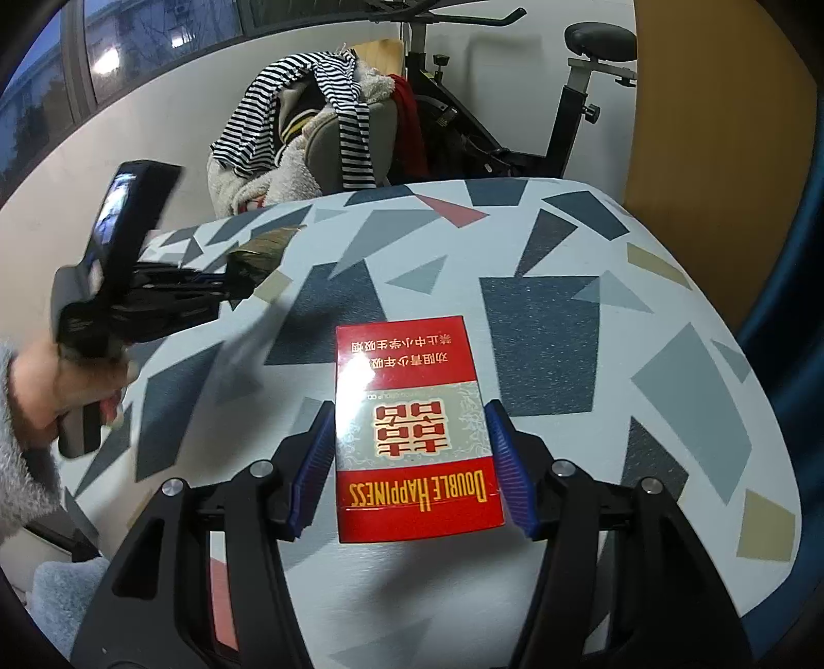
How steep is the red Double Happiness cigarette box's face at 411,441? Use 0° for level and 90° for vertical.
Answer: 10 deg.
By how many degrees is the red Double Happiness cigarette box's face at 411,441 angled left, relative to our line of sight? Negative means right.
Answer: 2
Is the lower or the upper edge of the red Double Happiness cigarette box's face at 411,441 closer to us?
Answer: Lower.
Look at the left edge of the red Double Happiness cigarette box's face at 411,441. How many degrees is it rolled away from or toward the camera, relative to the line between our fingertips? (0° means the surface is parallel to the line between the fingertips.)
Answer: 2 deg away.
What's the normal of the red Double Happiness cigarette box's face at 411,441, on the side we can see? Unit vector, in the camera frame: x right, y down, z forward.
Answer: (-0.03, -0.57, -0.82)
